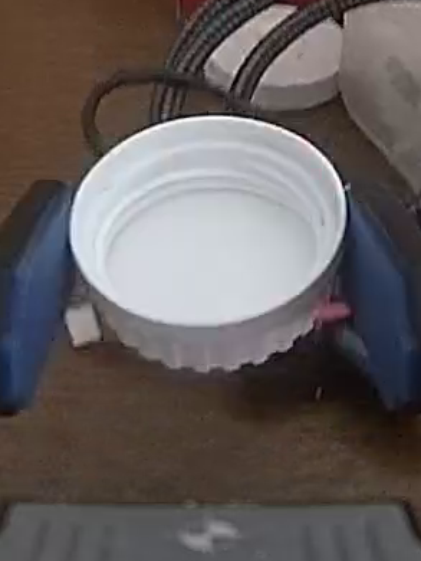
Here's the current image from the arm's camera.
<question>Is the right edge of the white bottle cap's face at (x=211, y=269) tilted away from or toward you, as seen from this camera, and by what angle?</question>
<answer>1° toward</answer>
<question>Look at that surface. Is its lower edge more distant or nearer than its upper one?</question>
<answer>nearer</answer>
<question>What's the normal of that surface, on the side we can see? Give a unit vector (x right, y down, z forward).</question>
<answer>(-0.01, -0.58, -0.81)</answer>
